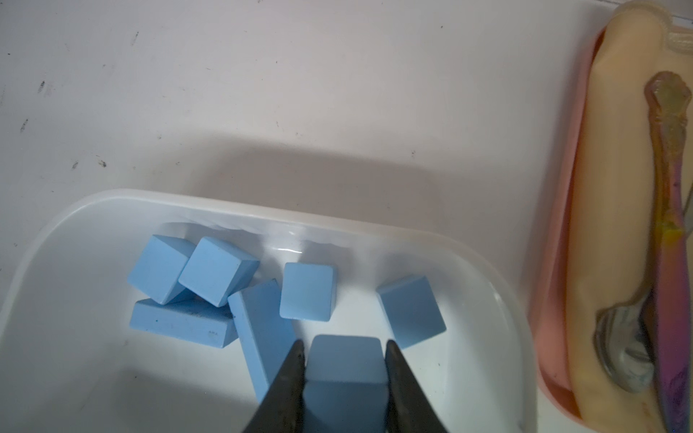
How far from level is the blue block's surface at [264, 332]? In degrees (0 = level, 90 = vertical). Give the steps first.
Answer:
Normal (right, down, forward): [0.72, -0.40, -0.56]
Up: [-0.04, -0.18, -0.98]
Result: 53 degrees
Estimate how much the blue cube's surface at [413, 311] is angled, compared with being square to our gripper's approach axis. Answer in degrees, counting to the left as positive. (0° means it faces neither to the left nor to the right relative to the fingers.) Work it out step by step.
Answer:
Normal (right, down, forward): [-0.03, -0.17, -0.99]
Fingers: [0.00, -0.45, 0.89]
Result: 3
